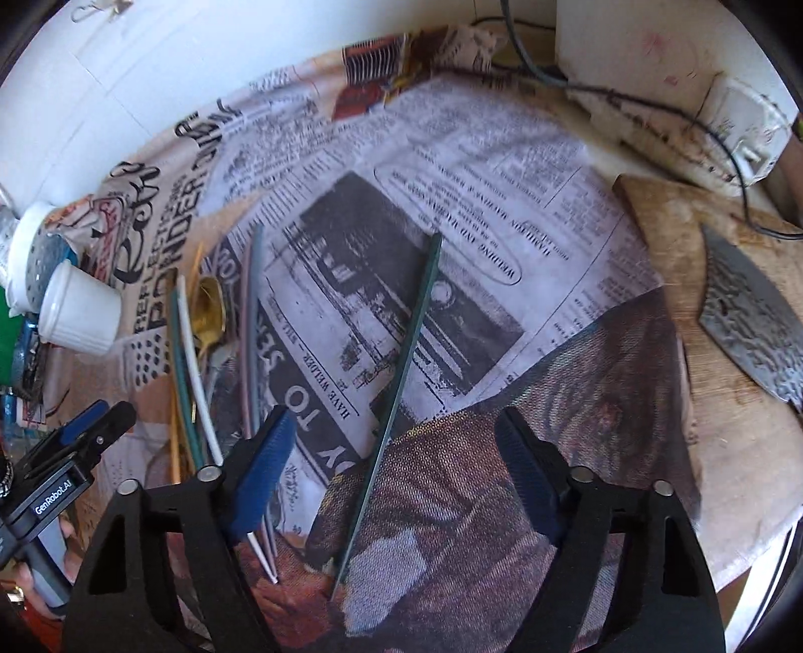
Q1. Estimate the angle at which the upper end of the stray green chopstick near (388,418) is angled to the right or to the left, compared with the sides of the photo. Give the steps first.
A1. Ends: upper (440,233); lower (332,599)
Result: 16° right

